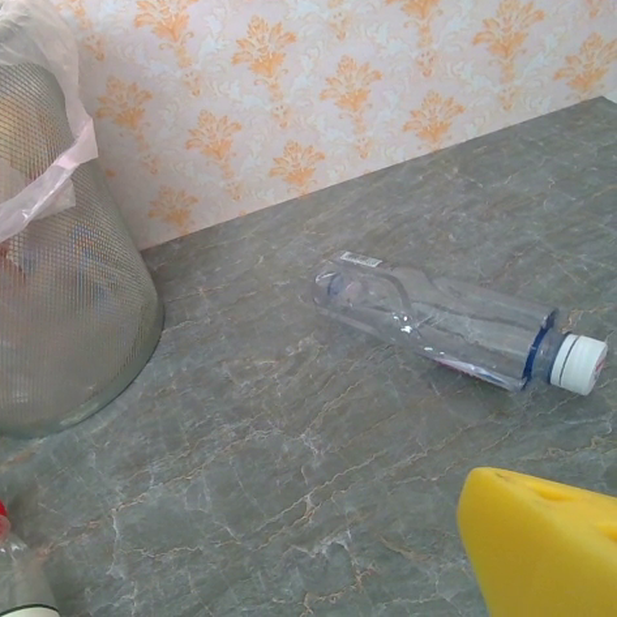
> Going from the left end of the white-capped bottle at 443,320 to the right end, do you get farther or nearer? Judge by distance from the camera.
Nearer.
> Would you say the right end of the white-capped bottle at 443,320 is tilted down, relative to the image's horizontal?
Yep.
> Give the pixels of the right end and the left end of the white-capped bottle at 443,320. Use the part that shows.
598,375 and 317,274
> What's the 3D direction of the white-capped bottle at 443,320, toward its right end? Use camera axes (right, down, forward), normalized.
(0.78, 0.33, -0.53)
